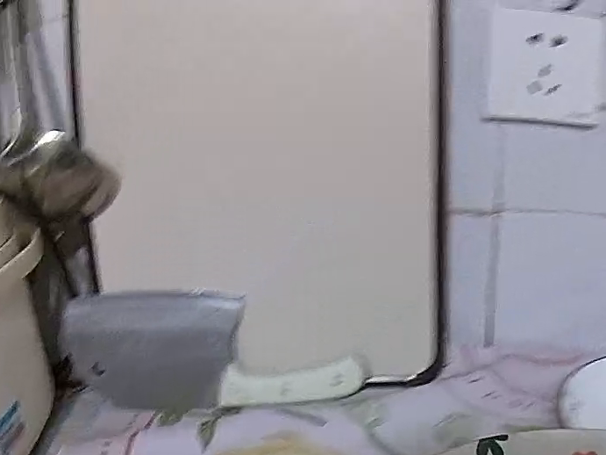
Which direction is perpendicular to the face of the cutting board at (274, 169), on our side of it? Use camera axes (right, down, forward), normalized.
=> x=-0.15, y=0.15, z=-0.98
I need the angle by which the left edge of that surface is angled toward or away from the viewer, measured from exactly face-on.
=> away from the viewer by 11°
